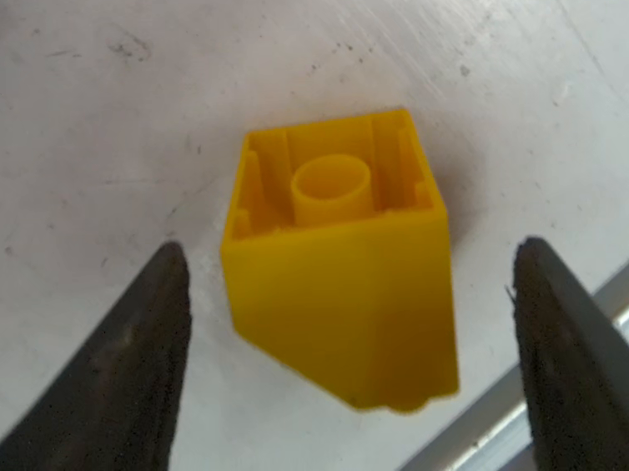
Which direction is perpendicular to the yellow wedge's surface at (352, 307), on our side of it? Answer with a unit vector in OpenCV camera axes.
[0.03, 0.54, -0.84]

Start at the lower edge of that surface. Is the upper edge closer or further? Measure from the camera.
closer

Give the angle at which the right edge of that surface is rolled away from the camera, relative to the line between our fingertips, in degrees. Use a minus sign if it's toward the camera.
3

